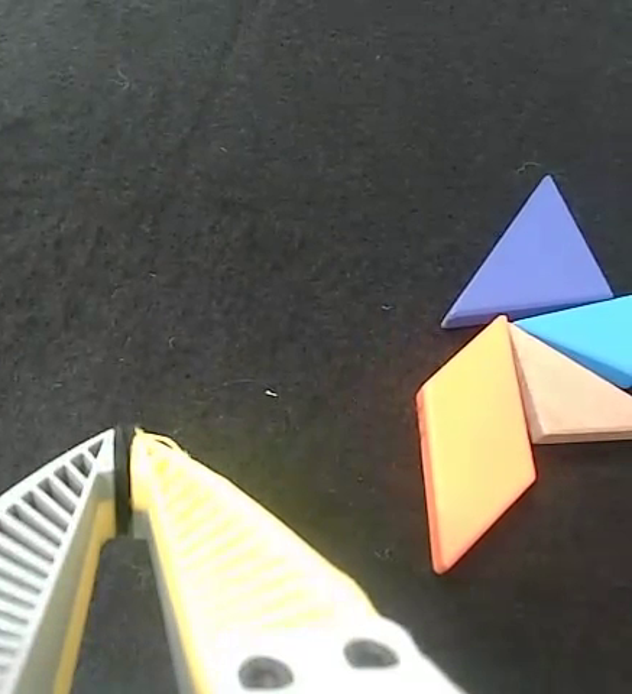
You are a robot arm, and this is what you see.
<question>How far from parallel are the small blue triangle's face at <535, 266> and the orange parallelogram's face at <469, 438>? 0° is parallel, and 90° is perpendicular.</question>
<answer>5 degrees</answer>
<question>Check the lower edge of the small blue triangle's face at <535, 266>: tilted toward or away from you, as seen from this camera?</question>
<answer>toward</answer>
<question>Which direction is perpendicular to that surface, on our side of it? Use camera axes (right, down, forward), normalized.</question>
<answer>[0.05, -0.47, -0.88]</answer>
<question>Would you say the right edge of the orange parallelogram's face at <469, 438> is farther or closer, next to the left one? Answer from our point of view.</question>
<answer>farther</answer>
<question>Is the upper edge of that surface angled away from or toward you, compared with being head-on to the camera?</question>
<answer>away</answer>
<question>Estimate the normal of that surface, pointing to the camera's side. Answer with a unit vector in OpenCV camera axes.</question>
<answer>[0.13, -0.47, -0.87]</answer>
